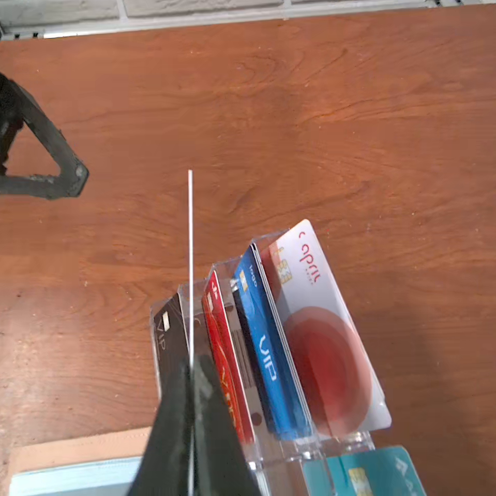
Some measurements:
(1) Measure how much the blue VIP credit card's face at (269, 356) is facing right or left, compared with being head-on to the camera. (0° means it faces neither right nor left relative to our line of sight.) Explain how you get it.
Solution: Normal (right, down, forward): (-0.92, 0.13, -0.37)
Result: Left by 68 degrees.
